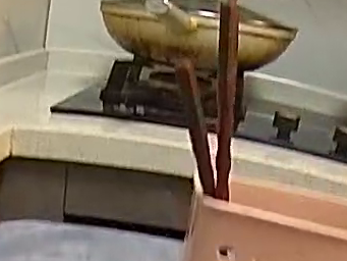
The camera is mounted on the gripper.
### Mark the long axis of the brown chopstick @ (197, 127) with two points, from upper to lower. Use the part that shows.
(183, 58) and (210, 197)

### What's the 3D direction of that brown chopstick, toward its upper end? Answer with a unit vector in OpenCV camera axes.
x=-0.19, y=-0.90, z=-0.40

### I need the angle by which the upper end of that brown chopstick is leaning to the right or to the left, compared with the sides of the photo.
11° to the left

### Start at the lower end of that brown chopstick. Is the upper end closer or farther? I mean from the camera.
closer

